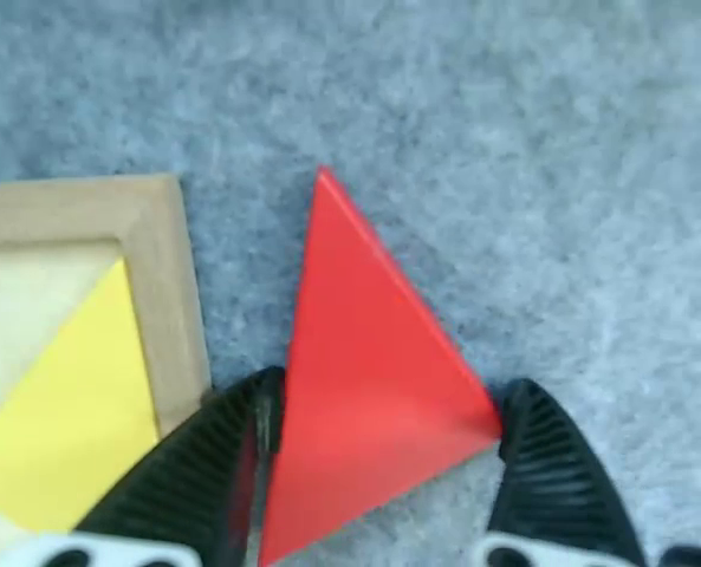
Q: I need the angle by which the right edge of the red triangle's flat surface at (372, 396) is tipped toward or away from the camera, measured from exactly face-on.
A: 2 degrees away
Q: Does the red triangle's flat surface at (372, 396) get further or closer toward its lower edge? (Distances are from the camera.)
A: Further
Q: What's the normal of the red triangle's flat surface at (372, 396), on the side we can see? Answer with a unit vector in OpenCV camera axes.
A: (0.00, 0.32, -0.95)
